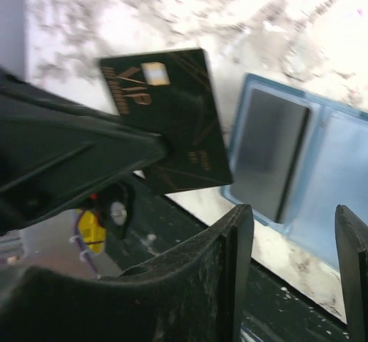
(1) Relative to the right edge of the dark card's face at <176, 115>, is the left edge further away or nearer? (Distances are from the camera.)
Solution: further away
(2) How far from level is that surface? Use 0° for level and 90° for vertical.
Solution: 51 degrees
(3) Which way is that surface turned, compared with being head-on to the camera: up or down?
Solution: down
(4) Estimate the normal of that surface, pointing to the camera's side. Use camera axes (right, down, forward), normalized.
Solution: x=-0.11, y=0.51, z=-0.85
